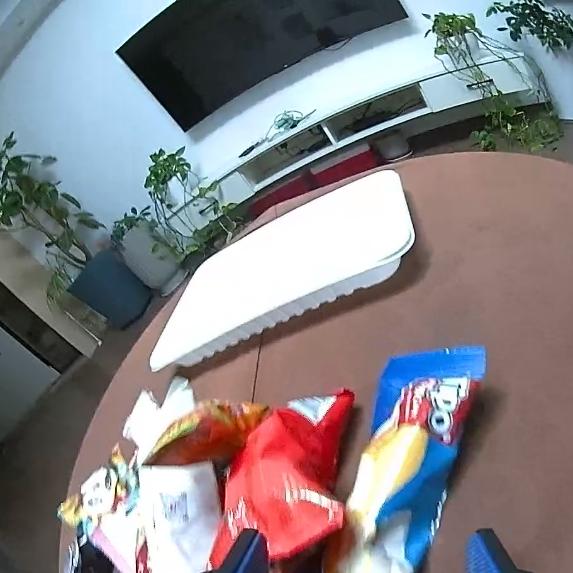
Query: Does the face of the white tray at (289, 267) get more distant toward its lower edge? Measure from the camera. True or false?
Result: false
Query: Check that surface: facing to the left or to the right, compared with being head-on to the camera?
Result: left
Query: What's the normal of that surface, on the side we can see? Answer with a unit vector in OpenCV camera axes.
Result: x=-0.55, y=-0.74, z=-0.38
